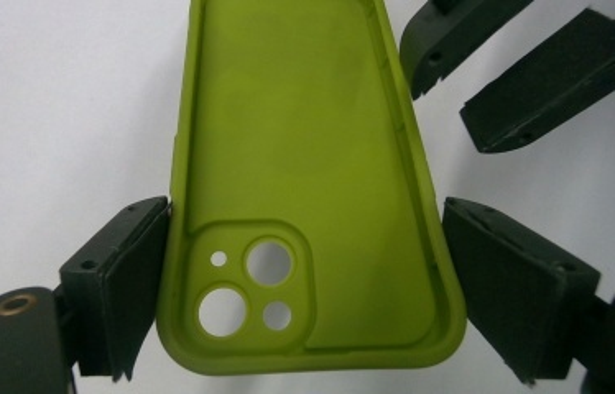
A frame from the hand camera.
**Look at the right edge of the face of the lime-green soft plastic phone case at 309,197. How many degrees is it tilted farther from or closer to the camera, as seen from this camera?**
farther by 8°

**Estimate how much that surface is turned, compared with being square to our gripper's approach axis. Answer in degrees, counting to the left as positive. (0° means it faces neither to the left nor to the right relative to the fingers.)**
-1

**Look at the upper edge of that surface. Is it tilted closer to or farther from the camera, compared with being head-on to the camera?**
farther

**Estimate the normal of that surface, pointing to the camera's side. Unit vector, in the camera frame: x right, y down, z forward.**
[0.12, -0.41, -0.90]

